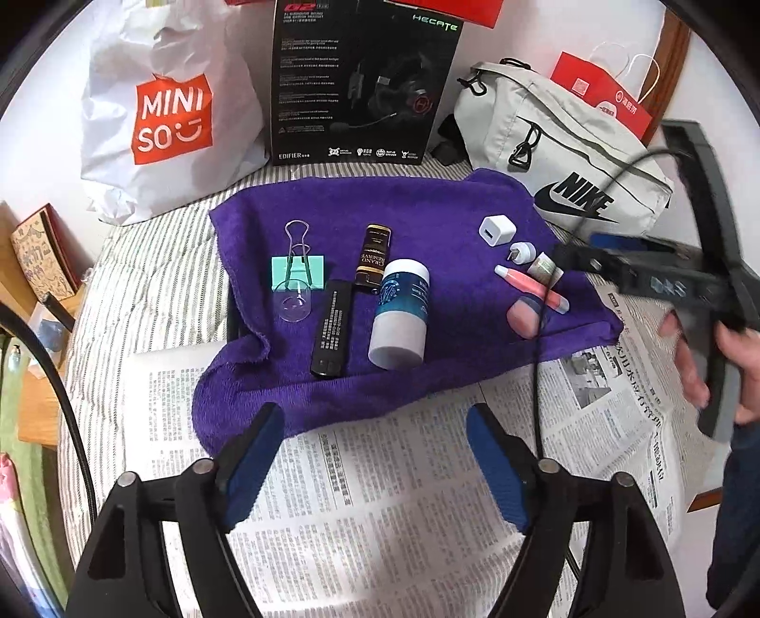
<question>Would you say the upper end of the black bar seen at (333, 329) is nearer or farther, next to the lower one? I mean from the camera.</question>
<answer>Farther</answer>
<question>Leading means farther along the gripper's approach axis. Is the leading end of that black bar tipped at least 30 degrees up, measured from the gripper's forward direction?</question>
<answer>Yes</answer>
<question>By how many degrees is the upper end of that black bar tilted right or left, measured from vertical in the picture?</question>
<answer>8 degrees right</answer>
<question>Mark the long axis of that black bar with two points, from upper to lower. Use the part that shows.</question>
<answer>(341, 279) and (327, 379)</answer>
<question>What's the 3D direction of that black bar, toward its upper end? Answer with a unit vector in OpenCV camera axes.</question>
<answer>[0.04, -0.82, 0.57]</answer>
